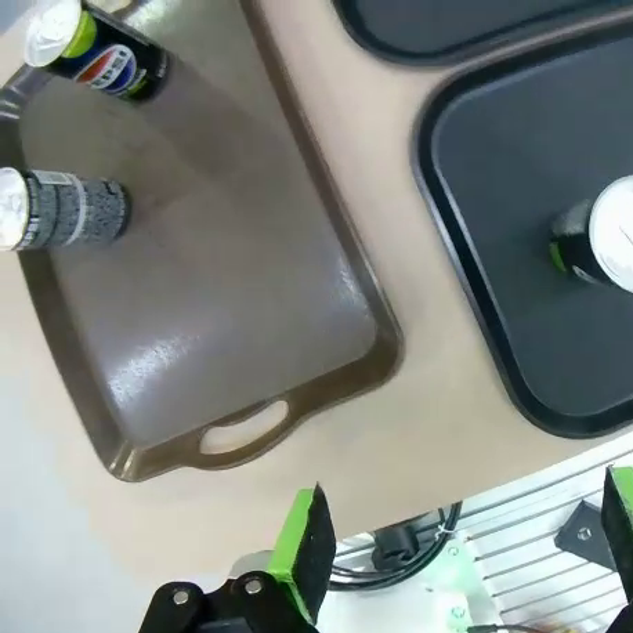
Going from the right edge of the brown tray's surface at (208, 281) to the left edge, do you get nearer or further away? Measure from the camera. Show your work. Normal (right, down, forward): [-0.28, 0.15, -0.95]
Result: further away
